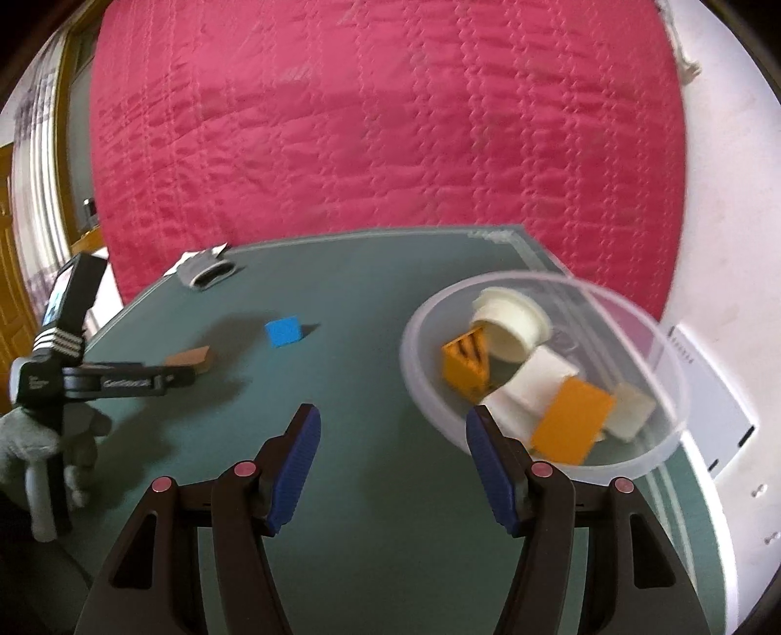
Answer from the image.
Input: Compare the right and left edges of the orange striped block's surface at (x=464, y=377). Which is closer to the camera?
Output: The right edge.
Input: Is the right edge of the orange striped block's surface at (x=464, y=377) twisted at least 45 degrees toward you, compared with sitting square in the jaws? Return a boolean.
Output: True
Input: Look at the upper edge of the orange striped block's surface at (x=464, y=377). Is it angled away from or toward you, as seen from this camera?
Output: Toward.
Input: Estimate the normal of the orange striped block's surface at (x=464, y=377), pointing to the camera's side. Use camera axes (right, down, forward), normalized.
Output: [-0.81, 0.38, -0.44]
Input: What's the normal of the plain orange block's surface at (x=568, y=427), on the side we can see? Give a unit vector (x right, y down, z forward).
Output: [-0.57, -0.29, -0.77]
